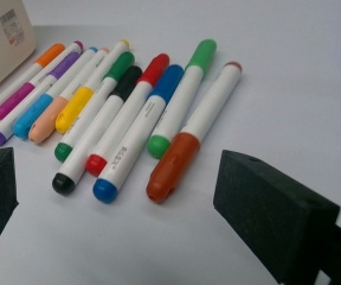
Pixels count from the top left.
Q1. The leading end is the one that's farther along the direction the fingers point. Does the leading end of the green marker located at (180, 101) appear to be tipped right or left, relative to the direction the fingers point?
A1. right

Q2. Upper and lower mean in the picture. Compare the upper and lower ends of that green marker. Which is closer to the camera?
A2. the lower end

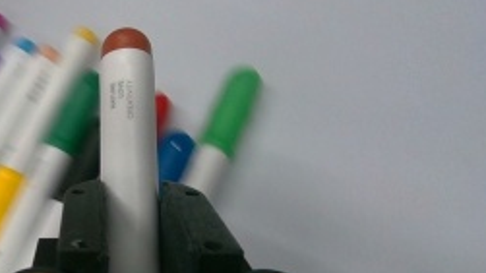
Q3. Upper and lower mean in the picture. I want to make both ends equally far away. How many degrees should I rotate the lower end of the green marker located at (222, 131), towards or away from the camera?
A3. turn it away from the camera by 26°

